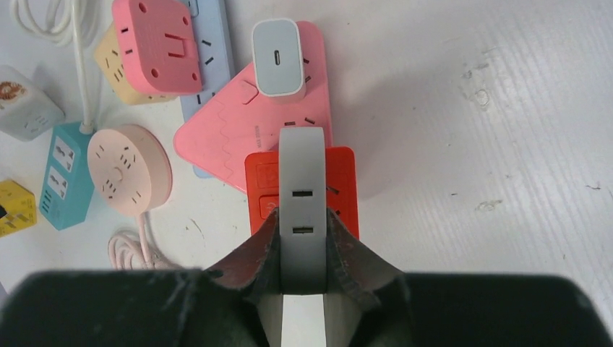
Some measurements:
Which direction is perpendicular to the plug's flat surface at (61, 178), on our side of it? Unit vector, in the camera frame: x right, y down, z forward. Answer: (-0.38, 0.25, -0.89)
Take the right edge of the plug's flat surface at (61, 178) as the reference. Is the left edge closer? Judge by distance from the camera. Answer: No
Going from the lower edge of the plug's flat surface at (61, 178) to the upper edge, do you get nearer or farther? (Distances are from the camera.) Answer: Nearer
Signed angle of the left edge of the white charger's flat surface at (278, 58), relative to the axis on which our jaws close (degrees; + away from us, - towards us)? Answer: 4
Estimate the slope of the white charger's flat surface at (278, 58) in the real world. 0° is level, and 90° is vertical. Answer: 20 degrees
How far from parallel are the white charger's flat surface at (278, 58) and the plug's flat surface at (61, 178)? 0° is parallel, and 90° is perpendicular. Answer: 20 degrees
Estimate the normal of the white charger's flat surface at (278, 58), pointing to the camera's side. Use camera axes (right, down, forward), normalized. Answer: (-0.06, 0.15, -0.99)
